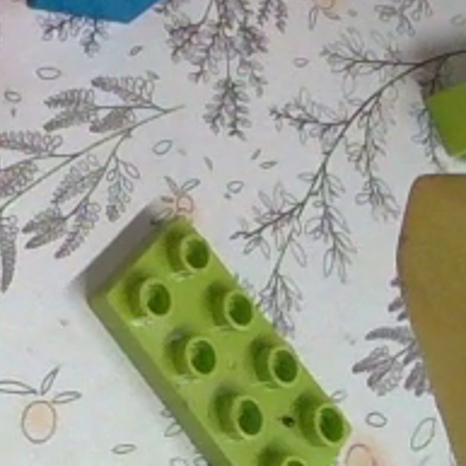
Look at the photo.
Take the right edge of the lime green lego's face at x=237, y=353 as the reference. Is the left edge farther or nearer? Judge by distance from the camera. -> Nearer
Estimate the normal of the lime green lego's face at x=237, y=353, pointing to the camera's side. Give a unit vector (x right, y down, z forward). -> x=0.56, y=-0.19, z=-0.80
